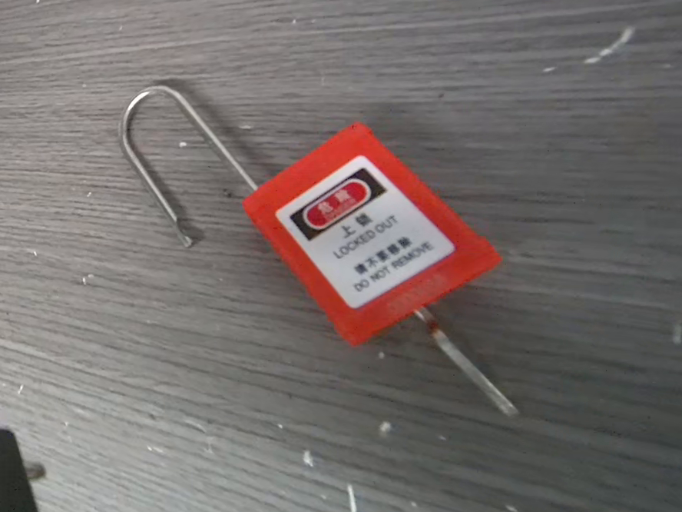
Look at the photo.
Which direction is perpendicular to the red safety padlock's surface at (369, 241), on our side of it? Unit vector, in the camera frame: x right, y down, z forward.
x=-0.03, y=-0.18, z=-0.98
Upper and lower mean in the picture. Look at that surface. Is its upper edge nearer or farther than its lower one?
farther
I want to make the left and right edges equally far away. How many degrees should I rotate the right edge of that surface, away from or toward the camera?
0°
